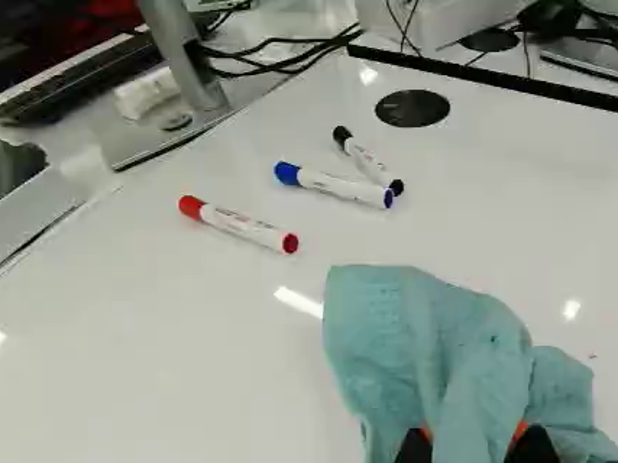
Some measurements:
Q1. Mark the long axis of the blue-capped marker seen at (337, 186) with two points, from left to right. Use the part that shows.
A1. (274, 171) and (393, 200)

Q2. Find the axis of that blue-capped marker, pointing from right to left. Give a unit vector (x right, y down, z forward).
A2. [-0.76, -0.17, 0.63]

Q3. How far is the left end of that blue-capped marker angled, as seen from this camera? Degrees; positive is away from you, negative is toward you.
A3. 37

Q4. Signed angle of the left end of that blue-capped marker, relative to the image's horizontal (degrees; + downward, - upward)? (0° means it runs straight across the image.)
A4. -14

